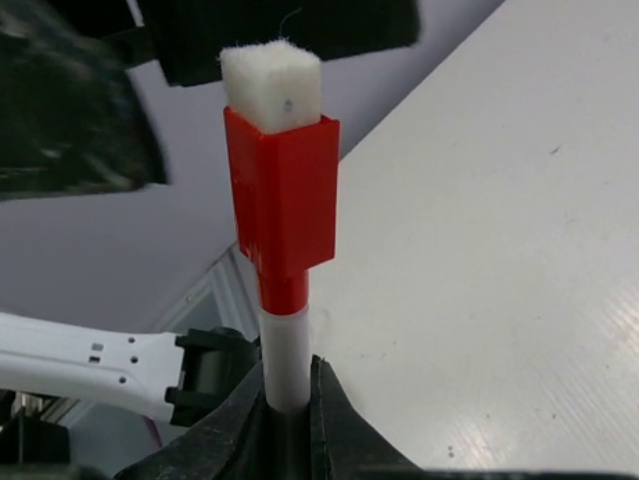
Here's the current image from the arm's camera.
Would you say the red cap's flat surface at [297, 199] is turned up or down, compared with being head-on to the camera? Down.
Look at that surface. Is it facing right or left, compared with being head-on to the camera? Right.
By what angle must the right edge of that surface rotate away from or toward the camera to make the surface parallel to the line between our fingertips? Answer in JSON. {"turn": "toward", "degrees": 32}
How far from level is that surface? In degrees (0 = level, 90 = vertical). 80 degrees.
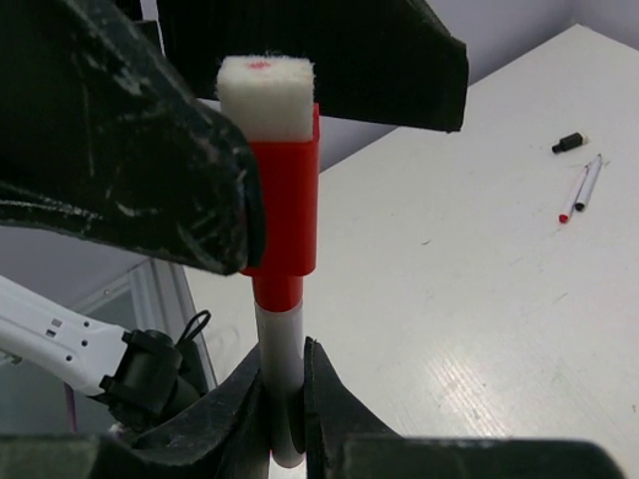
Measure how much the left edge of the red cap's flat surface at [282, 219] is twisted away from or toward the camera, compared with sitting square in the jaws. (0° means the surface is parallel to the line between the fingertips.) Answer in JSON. {"direction": "away", "degrees": 5}
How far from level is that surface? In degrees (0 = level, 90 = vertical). 82 degrees.
